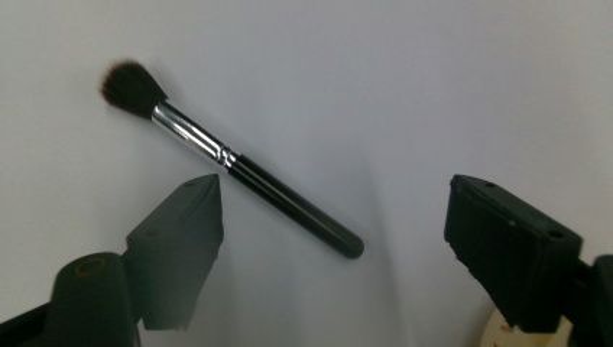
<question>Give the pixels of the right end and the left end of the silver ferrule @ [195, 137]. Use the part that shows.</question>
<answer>[234, 162] and [153, 109]</answer>
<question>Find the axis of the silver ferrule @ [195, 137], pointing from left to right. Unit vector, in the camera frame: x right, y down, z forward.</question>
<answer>(0.83, 0.55, -0.03)</answer>
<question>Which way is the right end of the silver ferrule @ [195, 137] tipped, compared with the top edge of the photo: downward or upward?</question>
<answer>Downward.</answer>
